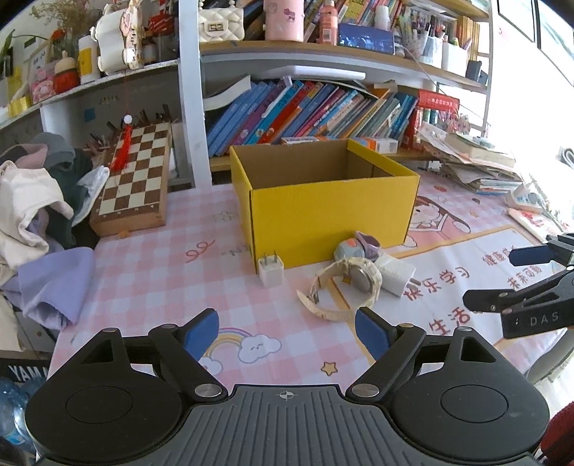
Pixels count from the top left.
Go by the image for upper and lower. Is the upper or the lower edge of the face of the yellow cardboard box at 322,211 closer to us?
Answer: the upper edge
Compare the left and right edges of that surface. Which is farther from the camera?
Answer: the right edge
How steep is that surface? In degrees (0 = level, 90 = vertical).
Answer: 90°
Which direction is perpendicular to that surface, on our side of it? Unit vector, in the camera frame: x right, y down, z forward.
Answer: x=0.29, y=0.52, z=-0.80
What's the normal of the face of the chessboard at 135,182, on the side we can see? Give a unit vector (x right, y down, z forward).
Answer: x=0.11, y=-0.53, z=-0.84
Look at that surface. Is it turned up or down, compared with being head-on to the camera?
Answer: up
